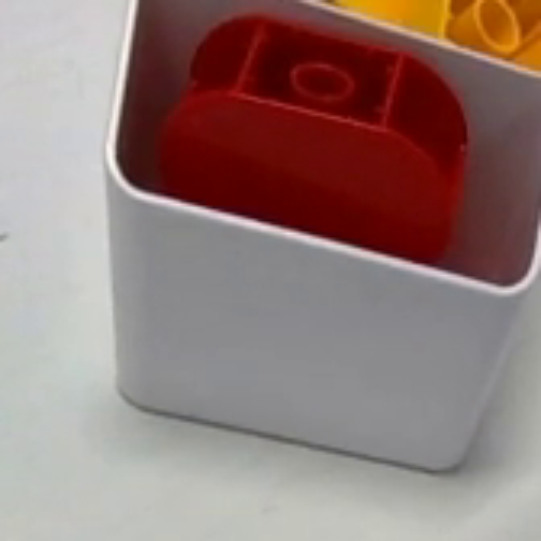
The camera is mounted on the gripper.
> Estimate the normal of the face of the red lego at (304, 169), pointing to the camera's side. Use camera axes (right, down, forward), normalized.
(-0.15, 0.53, -0.83)
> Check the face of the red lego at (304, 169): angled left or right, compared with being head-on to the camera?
left
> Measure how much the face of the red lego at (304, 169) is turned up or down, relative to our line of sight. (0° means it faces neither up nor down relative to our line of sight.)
down by 29°
